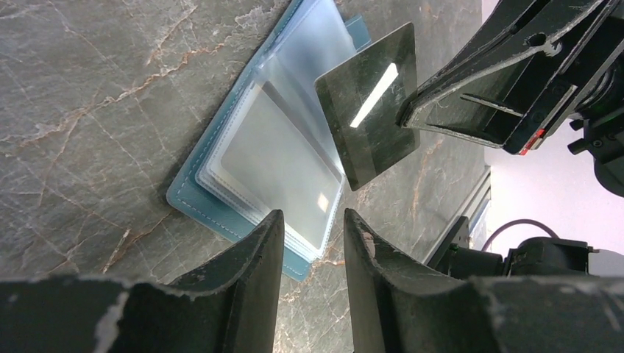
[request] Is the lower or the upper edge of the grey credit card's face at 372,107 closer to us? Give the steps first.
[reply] Normal (right, down, forward): x=0.52, y=0.57, z=-0.63
Result: Upper
